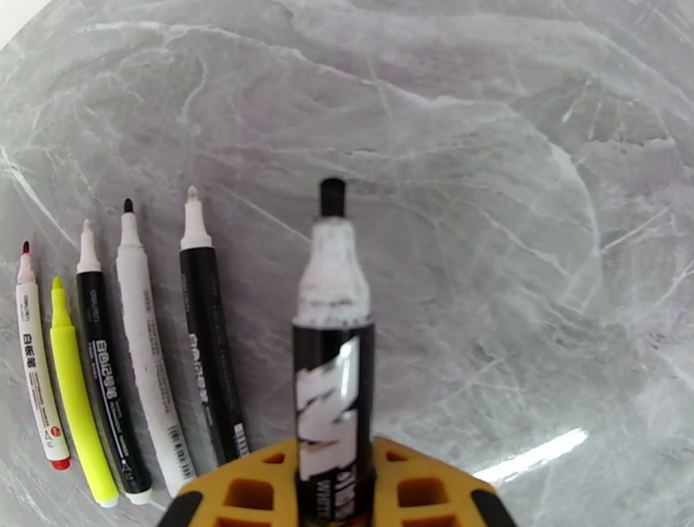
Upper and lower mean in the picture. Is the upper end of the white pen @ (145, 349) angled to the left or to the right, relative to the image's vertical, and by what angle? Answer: Left by 11 deg.
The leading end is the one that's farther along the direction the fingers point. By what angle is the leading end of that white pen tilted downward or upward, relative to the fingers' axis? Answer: Up by 56 deg.
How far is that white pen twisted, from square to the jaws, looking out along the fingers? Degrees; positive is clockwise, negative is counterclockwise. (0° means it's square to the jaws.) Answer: -15
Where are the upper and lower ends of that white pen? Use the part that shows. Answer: (128, 198) and (186, 493)
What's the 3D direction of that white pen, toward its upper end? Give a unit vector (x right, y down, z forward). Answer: (-0.21, -0.97, 0.13)
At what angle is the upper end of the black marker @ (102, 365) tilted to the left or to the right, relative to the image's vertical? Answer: Left by 11 deg.
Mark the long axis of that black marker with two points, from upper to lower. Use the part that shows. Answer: (87, 220) and (144, 504)
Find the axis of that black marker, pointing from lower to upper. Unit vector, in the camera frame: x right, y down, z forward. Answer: (-0.19, -0.97, 0.12)
